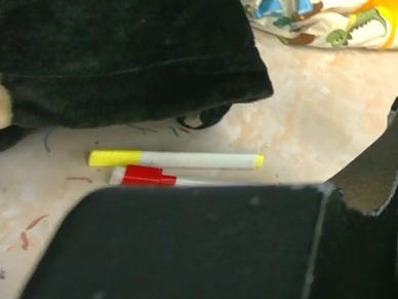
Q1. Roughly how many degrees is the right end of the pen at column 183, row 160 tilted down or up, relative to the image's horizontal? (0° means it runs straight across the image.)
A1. 2 degrees down

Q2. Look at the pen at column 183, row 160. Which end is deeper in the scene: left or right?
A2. The right end

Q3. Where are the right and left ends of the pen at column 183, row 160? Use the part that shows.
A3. column 263, row 162 and column 89, row 157

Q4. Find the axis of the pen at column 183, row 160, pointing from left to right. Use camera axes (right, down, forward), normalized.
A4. [0.96, 0.10, 0.26]

